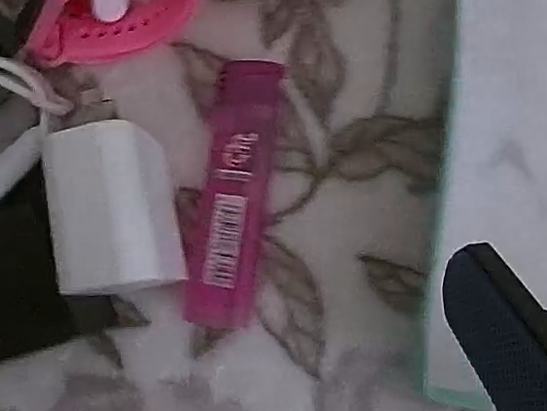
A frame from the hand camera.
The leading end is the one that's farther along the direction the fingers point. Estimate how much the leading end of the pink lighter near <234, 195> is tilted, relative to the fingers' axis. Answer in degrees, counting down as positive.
-56
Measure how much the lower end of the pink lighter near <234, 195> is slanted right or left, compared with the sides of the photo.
7 deg left
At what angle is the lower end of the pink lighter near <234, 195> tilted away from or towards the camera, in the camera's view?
8 deg towards
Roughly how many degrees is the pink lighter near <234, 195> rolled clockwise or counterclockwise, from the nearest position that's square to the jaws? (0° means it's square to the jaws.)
9 deg clockwise
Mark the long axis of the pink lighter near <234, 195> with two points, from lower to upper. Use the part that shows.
<216, 332> and <250, 58>
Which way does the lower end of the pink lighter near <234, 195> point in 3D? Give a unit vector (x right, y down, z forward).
(-0.10, 0.99, -0.12)
